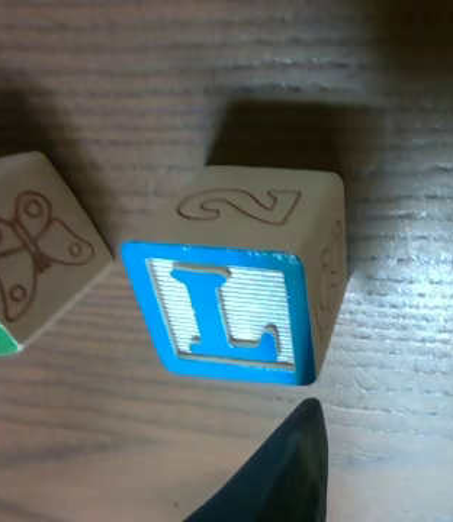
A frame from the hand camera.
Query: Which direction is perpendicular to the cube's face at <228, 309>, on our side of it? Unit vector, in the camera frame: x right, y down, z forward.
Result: x=-0.37, y=0.54, z=-0.75
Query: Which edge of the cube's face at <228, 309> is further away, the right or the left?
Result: left
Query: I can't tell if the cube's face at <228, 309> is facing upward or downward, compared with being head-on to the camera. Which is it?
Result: down
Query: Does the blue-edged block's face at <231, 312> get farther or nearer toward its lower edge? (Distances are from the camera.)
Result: farther
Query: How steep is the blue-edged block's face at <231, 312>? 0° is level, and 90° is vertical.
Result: 1°
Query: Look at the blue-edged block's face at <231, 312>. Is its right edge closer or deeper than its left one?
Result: closer
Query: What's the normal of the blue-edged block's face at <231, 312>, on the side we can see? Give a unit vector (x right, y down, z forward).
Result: x=-0.38, y=0.54, z=-0.75
